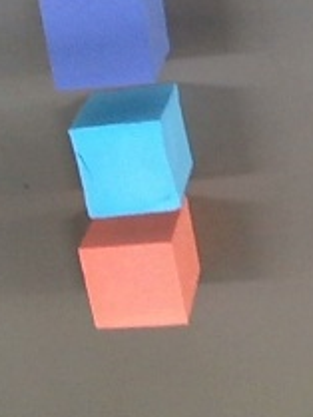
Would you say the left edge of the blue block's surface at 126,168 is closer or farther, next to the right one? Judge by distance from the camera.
Farther

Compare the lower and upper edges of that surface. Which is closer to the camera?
Upper

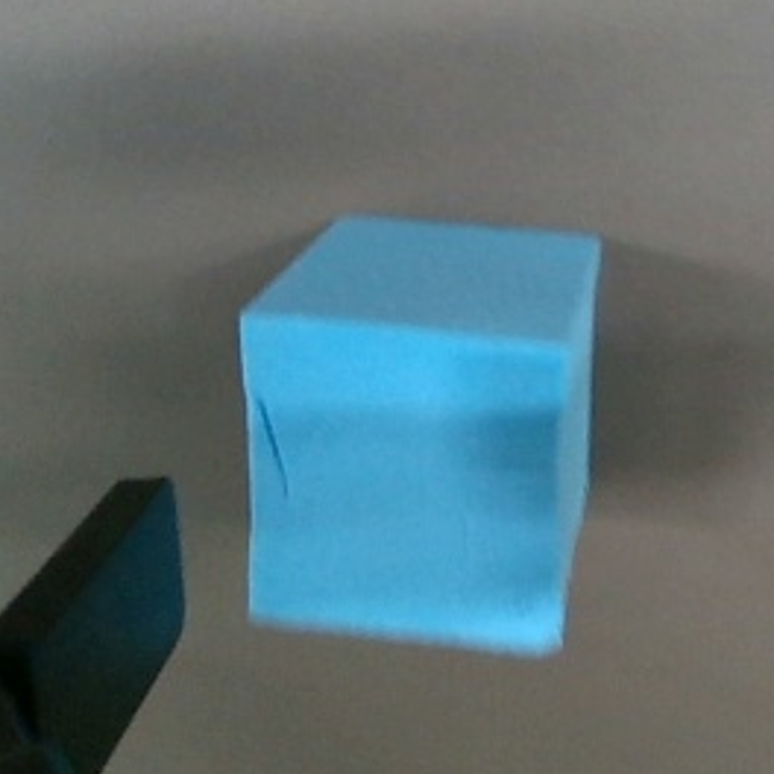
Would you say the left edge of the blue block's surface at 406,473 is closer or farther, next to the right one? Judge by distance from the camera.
Farther

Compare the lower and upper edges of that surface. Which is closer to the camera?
Upper

